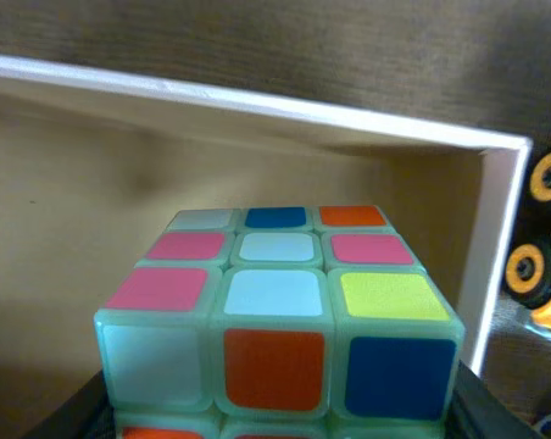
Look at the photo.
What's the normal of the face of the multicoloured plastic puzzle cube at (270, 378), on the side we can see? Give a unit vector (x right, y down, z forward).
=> [-0.02, 0.35, -0.94]
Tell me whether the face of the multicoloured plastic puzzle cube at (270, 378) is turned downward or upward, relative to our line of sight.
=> down
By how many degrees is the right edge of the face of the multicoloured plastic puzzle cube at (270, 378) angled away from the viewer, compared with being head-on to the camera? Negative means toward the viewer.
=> -3
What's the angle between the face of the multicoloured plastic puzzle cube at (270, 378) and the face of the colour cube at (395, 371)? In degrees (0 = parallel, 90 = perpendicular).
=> 1°
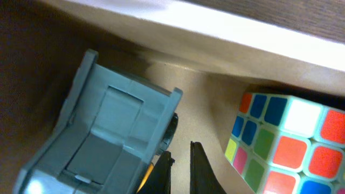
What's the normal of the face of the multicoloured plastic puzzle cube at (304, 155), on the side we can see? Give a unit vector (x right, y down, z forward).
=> [0.02, 0.07, -1.00]
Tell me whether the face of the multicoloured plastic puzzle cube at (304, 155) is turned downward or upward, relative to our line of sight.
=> down
